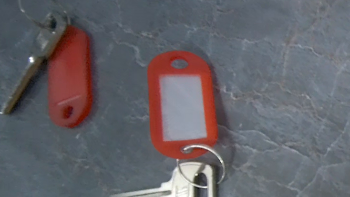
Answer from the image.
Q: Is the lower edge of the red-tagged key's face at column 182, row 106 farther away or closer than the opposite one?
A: Closer
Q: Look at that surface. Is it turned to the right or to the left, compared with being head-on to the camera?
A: To the left
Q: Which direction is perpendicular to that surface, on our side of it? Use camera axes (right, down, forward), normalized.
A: x=-0.26, y=-0.54, z=-0.80
